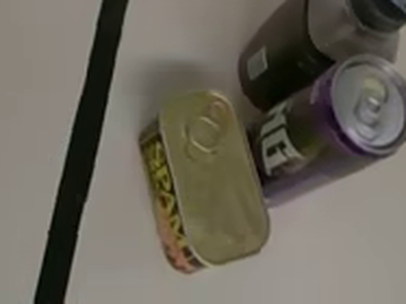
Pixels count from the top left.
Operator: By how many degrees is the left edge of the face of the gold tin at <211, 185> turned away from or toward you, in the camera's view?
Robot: 20 degrees toward me
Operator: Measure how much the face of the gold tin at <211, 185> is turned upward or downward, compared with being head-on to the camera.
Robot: 13 degrees upward
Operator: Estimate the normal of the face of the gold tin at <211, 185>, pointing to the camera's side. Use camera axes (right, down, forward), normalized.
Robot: (0.33, -0.24, -0.91)
